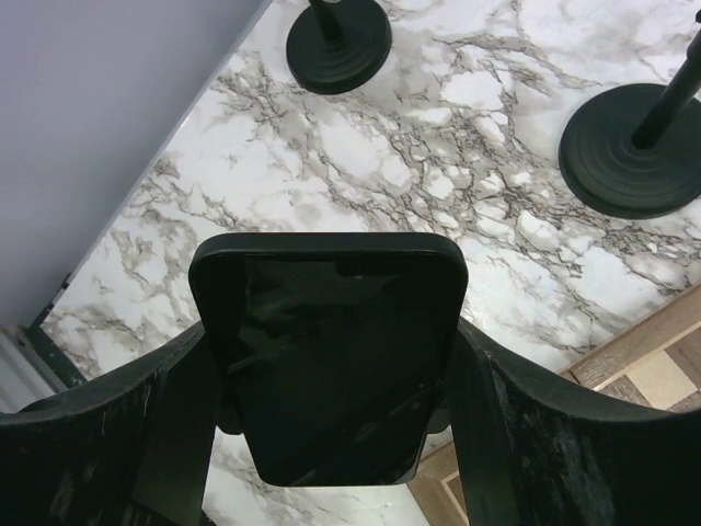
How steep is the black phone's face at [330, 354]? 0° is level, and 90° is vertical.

56°

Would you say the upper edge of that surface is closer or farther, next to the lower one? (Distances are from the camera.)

closer

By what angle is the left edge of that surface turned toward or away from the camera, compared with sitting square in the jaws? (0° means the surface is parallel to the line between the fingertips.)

1° toward

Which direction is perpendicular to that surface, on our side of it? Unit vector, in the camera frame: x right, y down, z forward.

(0.01, 0.66, -0.75)

